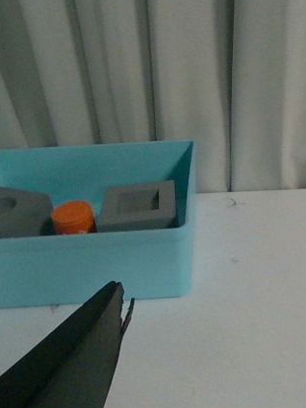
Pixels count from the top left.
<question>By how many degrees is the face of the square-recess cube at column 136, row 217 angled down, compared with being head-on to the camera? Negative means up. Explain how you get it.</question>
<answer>Normal (right, down, forward): (-0.12, -0.82, -0.55)
Result: -55</answer>
